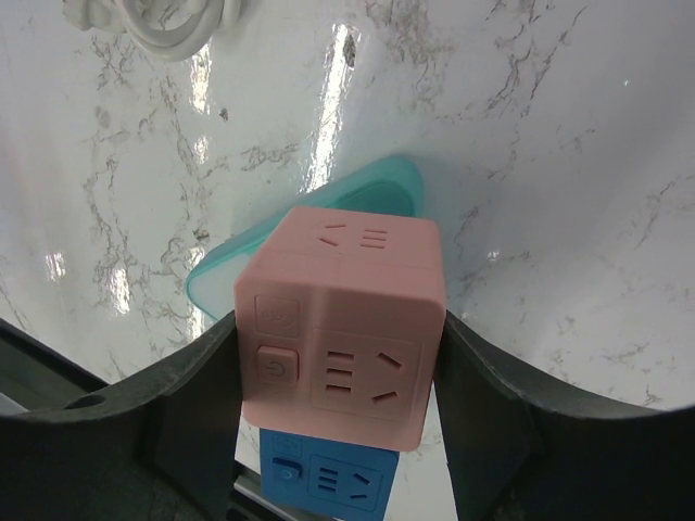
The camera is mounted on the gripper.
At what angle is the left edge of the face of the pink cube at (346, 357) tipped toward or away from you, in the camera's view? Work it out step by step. Normal (right, down, forward): (-0.11, 0.39, -0.92)
Result: 8 deg away.
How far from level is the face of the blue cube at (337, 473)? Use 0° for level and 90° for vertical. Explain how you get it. Normal (right, down, forward): (-0.16, 0.37, -0.91)
Up: (-0.40, 0.43, -0.81)
Result: 15 deg.
